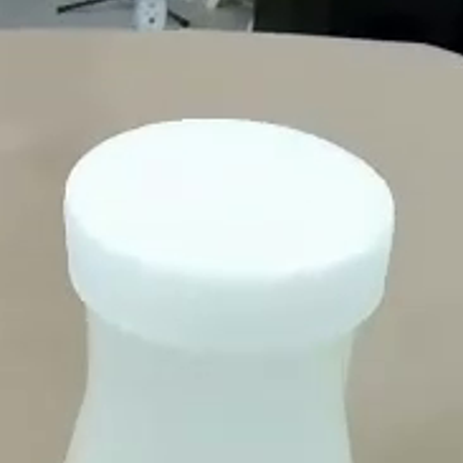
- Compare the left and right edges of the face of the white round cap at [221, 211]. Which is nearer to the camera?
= Left.
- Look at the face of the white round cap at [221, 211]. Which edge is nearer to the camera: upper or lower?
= Lower.
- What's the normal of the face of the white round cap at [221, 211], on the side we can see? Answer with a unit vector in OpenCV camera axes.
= (0.09, -0.83, -0.55)
